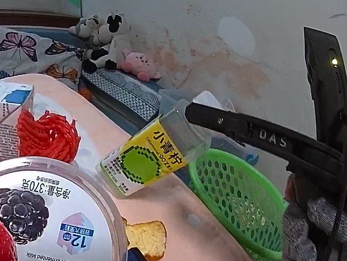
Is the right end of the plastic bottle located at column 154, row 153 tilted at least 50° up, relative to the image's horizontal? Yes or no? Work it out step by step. Ends: right column 203, row 121; left column 104, row 184
Result: no
